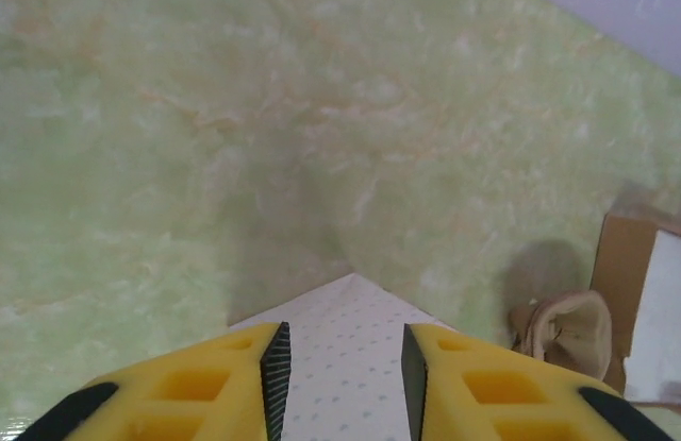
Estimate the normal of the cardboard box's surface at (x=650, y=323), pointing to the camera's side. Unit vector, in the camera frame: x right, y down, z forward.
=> (0.43, 0.10, -0.90)
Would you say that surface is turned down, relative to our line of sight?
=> yes
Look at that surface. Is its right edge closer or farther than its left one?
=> farther
